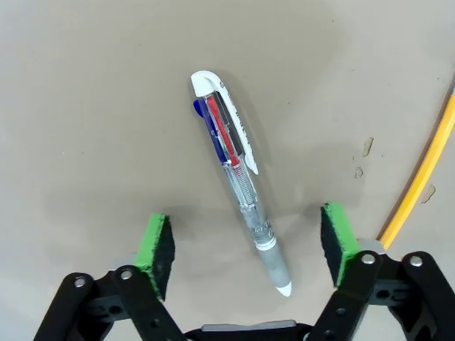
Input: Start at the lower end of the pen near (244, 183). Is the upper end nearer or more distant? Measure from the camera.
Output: nearer
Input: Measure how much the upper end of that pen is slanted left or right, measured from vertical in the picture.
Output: left by 20 deg
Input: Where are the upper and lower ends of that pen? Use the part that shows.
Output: (203, 69) and (285, 297)
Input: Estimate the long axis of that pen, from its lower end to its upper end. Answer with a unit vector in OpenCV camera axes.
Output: [-0.31, -0.82, -0.49]
